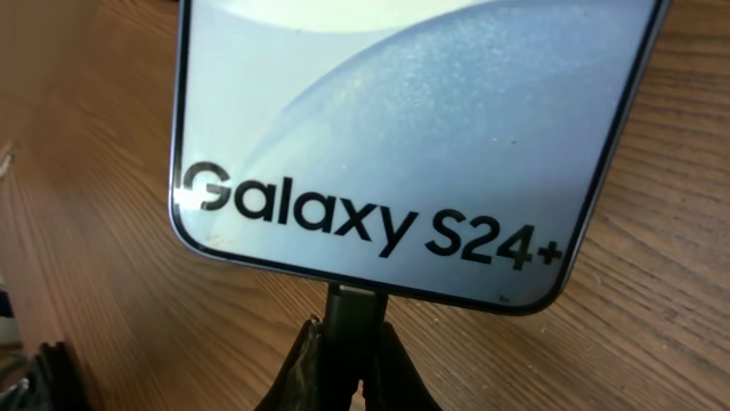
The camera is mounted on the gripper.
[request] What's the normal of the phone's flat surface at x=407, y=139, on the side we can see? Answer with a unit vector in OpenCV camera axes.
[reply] x=-0.06, y=0.19, z=-0.98
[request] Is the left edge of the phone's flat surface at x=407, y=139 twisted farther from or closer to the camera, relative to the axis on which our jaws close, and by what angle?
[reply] 4° farther from the camera.
